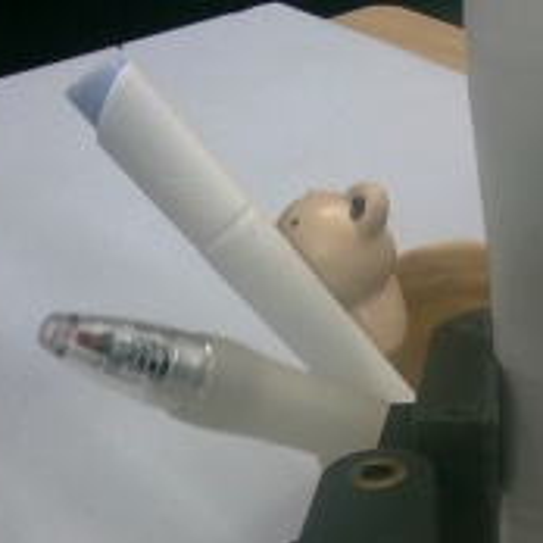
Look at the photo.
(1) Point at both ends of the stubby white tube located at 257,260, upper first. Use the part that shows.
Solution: 92,73 and 393,413
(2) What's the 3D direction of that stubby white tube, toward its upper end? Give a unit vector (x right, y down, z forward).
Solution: [-0.62, -0.74, -0.27]
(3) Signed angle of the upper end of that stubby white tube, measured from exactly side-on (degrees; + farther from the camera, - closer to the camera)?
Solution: -15
